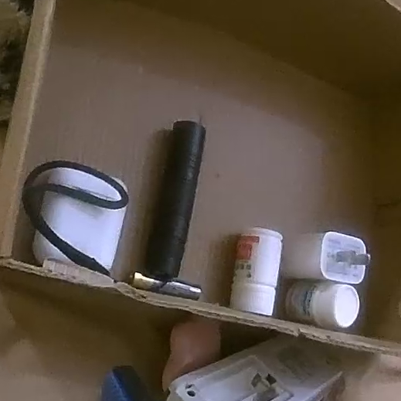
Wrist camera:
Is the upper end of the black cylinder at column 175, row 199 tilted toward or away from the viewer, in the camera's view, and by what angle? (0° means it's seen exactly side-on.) away by 14°
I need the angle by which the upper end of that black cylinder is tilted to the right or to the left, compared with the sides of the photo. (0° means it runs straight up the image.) right by 10°
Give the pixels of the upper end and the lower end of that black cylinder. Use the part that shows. column 188, row 119 and column 159, row 278
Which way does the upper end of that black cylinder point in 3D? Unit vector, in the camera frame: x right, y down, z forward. [0.18, -0.95, 0.25]
